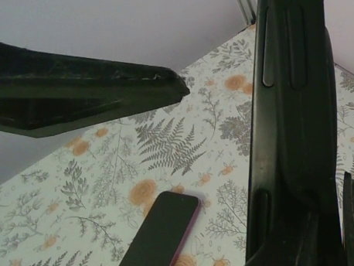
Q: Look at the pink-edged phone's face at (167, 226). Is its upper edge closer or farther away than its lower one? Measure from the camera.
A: Farther away
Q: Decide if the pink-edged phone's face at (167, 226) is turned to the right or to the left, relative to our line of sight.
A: Left
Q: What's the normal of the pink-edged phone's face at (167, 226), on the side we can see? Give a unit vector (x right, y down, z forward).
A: (-0.46, -0.54, -0.70)
